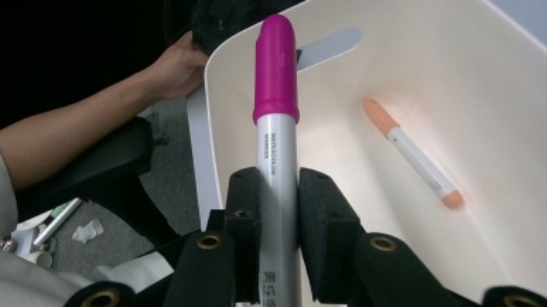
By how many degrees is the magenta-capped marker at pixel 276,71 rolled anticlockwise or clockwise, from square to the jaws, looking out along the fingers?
Clockwise by 3 degrees
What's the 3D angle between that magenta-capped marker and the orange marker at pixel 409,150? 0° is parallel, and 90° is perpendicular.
28 degrees
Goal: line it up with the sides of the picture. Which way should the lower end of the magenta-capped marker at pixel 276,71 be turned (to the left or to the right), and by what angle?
0 degrees
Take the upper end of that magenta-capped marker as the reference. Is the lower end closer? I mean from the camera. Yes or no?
Yes
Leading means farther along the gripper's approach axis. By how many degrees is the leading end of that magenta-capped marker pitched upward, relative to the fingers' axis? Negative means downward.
51
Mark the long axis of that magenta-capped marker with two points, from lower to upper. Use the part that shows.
276,122 and 277,14
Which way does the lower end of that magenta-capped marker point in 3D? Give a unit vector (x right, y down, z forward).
x=-0.01, y=0.91, z=-0.42
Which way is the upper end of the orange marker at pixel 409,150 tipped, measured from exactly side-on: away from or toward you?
Away from me
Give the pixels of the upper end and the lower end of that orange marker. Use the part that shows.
364,101 and 458,205
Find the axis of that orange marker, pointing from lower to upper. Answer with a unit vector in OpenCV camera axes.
x=-0.41, y=-0.72, z=0.56
